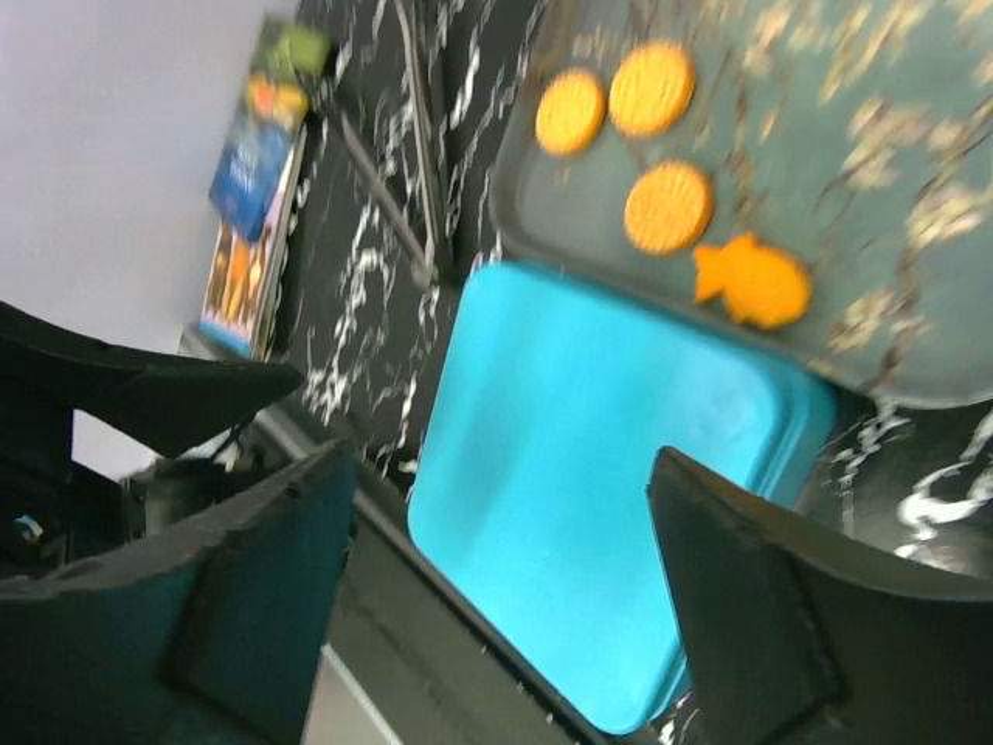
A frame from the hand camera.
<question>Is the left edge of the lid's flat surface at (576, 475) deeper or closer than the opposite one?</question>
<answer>Deeper</answer>
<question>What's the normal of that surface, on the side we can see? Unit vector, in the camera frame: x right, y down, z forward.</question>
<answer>[-0.68, -0.04, -0.73]</answer>
